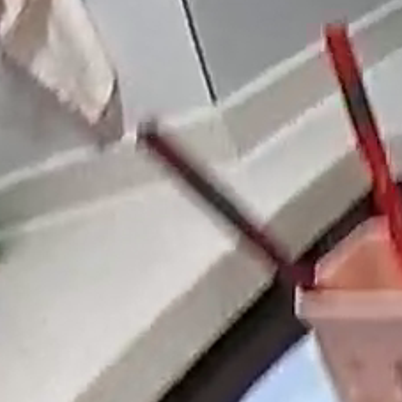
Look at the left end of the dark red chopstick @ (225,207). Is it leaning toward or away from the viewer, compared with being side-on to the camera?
toward the viewer
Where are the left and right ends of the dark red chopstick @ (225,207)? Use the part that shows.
(142,128) and (308,285)
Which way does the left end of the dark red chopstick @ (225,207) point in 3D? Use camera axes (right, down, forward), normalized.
(-0.73, -0.66, -0.18)
